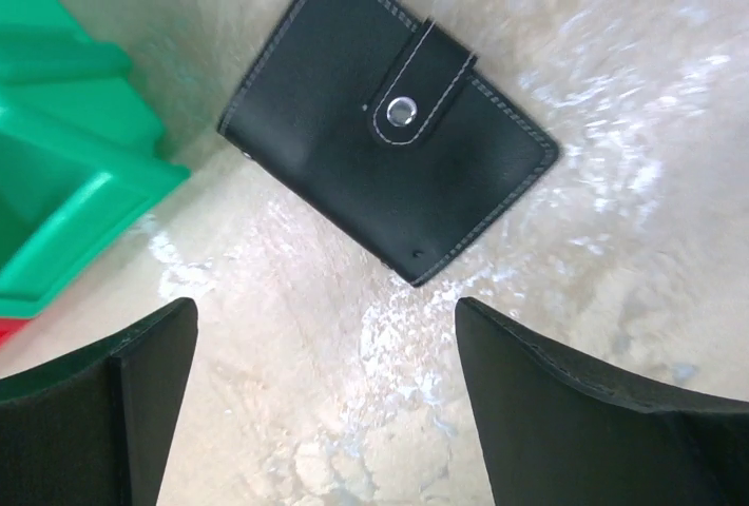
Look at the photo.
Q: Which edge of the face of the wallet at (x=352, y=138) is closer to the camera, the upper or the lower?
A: upper
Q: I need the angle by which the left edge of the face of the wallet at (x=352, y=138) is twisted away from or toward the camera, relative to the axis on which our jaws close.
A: away by 12°
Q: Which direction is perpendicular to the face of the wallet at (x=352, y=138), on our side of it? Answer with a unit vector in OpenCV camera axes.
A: x=-0.12, y=0.44, z=-0.89
